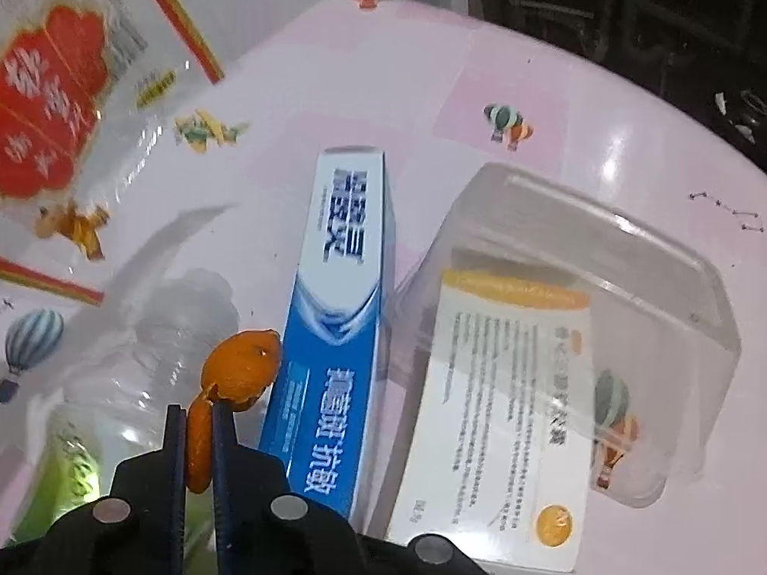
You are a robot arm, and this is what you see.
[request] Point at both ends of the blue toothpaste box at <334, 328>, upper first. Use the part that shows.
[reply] <351, 147> and <302, 508>
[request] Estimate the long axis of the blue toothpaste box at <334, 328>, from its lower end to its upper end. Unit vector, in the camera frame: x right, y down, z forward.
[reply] (0.04, -0.78, 0.62)
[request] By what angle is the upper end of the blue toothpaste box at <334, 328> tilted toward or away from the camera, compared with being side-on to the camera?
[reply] 39° away from the camera
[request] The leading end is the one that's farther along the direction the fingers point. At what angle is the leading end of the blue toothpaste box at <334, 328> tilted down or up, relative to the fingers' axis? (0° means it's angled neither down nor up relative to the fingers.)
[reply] 42° up
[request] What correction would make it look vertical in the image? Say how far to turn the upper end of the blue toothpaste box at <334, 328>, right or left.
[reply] Turn it 8° left
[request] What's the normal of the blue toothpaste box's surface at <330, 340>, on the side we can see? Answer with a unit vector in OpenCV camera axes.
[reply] (0.00, -0.62, -0.78)
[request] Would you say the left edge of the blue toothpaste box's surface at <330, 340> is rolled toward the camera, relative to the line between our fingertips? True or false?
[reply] False
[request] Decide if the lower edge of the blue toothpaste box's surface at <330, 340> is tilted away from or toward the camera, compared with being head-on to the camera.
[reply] Toward the camera
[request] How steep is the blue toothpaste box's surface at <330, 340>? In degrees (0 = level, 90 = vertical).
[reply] 1°
